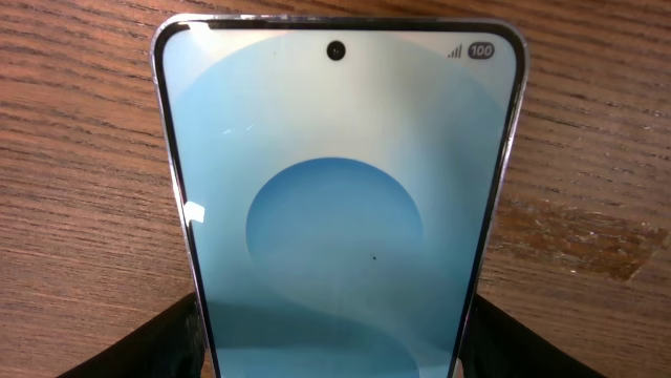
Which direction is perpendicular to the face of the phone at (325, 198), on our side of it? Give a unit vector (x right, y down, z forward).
x=0.03, y=0.36, z=-0.93
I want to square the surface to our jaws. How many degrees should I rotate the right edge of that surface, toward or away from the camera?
Turn it toward the camera by 2 deg.
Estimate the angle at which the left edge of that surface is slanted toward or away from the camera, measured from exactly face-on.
0 deg.
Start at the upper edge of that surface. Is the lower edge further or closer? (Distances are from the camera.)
Further.
